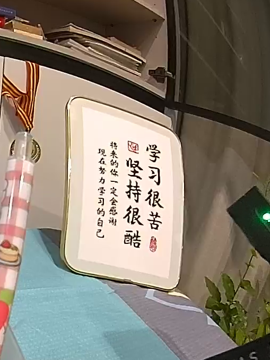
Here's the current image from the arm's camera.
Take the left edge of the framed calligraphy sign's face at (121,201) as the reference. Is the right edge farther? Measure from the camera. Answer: yes
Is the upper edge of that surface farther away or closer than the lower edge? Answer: farther away
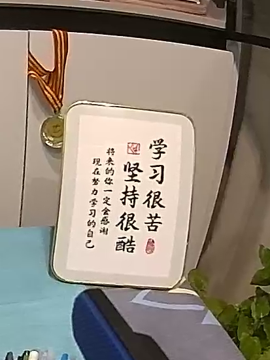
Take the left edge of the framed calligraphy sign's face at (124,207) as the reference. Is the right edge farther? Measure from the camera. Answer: yes
